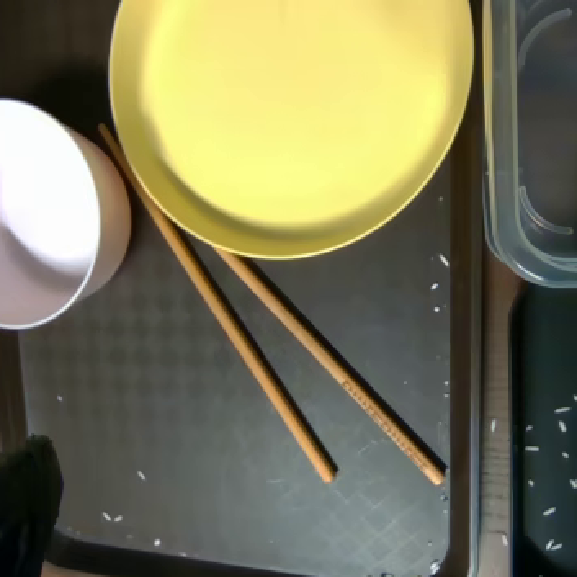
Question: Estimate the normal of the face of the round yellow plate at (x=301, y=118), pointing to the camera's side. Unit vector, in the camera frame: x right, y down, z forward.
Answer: (-0.31, 0.11, -0.94)

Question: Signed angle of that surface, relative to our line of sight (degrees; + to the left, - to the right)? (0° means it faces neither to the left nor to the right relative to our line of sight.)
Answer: 17

